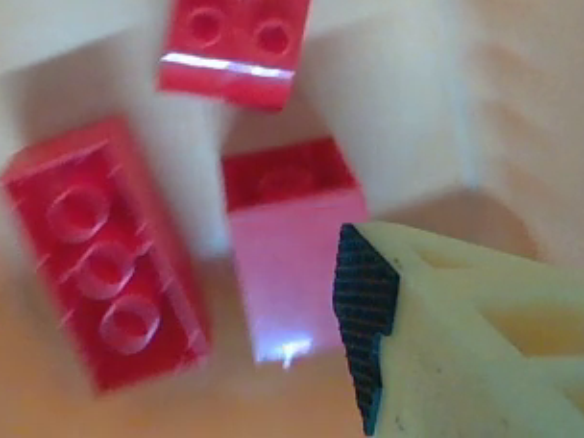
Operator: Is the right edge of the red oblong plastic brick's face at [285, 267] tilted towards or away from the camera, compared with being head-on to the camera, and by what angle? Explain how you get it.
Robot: Normal (right, down, forward): [0.13, 0.44, -0.89]
Result: 8° away from the camera
